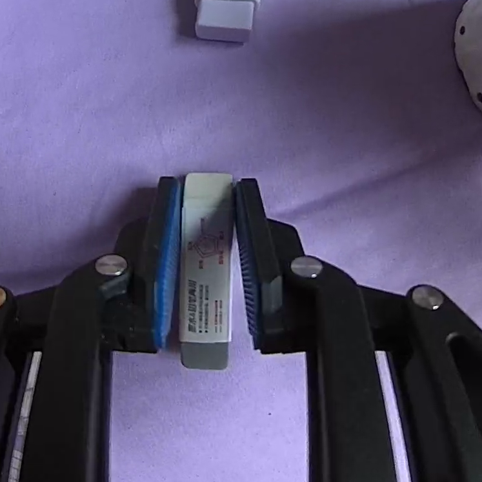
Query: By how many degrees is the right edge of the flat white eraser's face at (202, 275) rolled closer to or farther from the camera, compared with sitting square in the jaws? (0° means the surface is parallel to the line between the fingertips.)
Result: 1 degree closer
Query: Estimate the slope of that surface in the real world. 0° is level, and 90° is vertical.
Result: 3 degrees
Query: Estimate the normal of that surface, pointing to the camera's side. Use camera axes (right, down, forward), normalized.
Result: (0.07, 0.05, -1.00)
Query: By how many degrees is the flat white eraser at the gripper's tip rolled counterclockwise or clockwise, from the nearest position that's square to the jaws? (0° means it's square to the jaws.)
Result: 1 degree CW
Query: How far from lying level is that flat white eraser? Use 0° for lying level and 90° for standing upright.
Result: 0 degrees
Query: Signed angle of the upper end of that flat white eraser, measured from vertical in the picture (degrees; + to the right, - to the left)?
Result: 1
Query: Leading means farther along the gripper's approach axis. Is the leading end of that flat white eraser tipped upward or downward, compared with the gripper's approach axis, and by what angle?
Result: 56 degrees up
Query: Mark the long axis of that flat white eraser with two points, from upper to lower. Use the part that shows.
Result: (206, 173) and (203, 370)
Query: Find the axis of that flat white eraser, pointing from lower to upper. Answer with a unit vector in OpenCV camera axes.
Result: (0.00, -1.00, -0.05)
